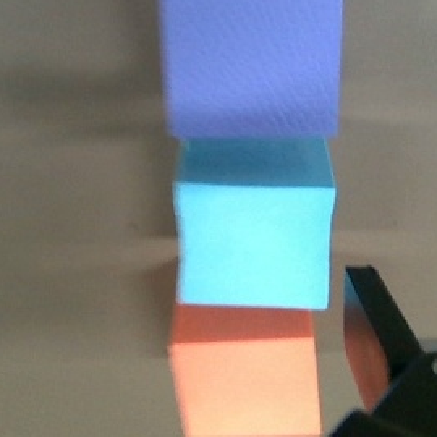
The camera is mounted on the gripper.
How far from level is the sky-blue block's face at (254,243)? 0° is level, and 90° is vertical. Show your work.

Normal (right, down, forward): (-0.05, 0.61, -0.79)
Up: (-0.04, 0.59, -0.80)
Result: 1 deg

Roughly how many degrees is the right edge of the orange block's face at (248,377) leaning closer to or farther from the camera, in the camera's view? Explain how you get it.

Normal (right, down, forward): (-0.05, 0.57, -0.82)
Result: 1 deg closer

